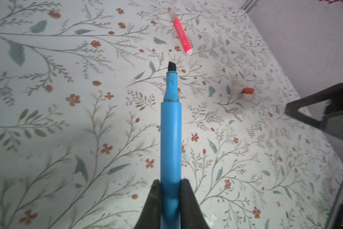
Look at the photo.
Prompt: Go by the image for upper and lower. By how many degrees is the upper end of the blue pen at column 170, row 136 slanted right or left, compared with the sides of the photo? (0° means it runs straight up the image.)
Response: 1° right.

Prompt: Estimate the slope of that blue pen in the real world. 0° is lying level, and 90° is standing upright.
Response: 20°.

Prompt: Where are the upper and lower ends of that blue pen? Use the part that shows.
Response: column 171, row 61 and column 169, row 228

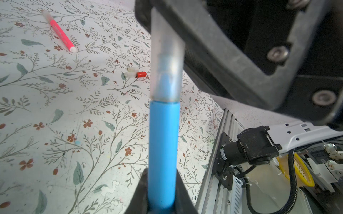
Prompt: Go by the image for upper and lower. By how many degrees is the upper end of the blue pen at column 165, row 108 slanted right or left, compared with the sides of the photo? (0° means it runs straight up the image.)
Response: 1° right.

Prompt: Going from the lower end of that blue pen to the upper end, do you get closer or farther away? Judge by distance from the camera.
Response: Closer.

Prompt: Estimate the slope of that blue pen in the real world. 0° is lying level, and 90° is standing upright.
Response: 40°.

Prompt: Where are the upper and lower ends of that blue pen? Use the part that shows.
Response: column 166, row 8 and column 163, row 213

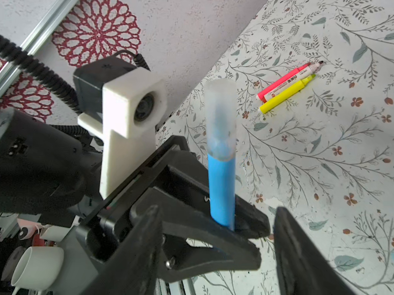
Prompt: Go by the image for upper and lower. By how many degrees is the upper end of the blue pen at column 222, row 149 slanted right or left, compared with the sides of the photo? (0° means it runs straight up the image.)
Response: 0°.

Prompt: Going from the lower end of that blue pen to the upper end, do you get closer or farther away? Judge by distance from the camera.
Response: Closer.

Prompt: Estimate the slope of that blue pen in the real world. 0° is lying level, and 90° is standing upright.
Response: 48°.

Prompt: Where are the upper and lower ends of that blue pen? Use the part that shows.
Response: column 221, row 79 and column 222, row 229

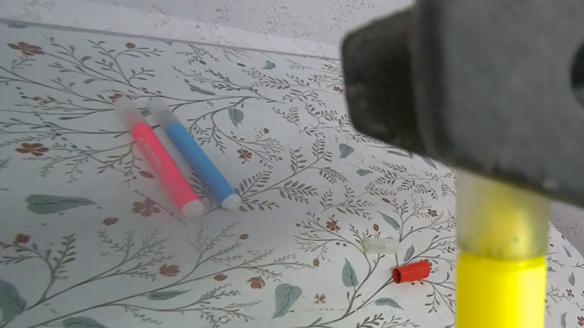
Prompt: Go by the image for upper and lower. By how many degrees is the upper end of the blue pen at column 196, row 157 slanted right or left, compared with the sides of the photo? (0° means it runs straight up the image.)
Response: 38° left.

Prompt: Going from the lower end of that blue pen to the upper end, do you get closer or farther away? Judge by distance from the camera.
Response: Farther away.

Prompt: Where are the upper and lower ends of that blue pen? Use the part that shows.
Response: column 150, row 99 and column 236, row 208

